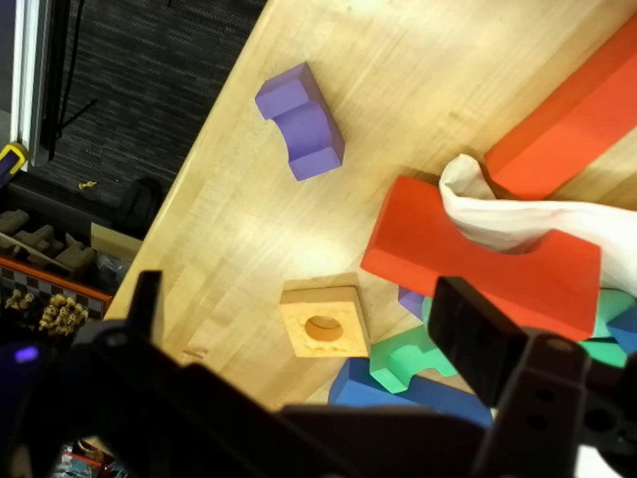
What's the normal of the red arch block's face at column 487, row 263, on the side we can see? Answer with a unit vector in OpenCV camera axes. (0.19, -0.48, -0.85)
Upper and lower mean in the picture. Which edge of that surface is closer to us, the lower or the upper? Lower
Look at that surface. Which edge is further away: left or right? Right
